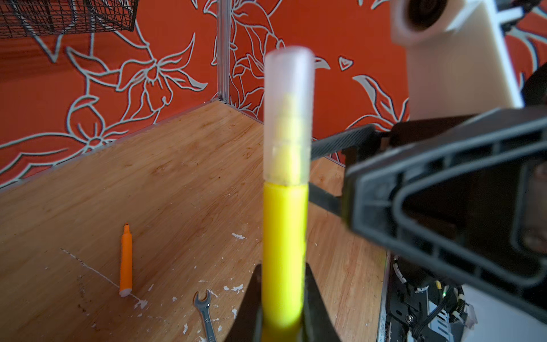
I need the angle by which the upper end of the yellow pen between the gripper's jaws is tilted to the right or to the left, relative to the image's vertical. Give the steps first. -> Ends: upper (288, 46); lower (282, 341)
Result: right by 1°
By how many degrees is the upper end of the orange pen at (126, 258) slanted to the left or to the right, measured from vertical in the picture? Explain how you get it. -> Ends: upper (127, 223); lower (125, 296)
Result: right by 1°
